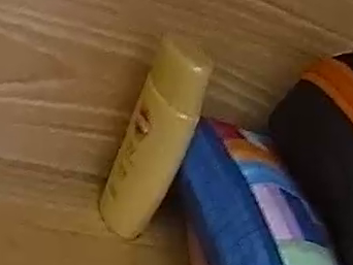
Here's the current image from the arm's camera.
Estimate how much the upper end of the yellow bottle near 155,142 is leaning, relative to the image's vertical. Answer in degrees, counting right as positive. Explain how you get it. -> Ends: upper 188,46; lower 115,235
Result: 21
